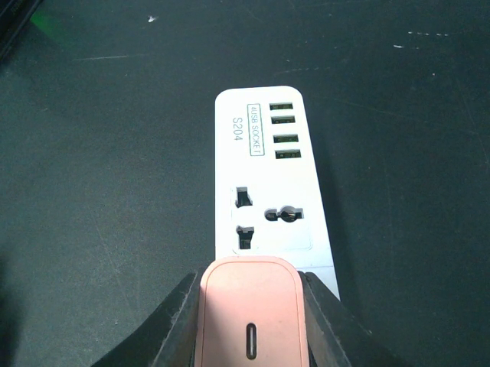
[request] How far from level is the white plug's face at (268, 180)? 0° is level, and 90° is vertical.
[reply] 2 deg
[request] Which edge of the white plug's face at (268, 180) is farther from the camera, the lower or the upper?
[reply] the upper edge
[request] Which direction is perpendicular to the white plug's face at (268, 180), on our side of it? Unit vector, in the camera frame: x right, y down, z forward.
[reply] (-0.03, -0.43, -0.90)
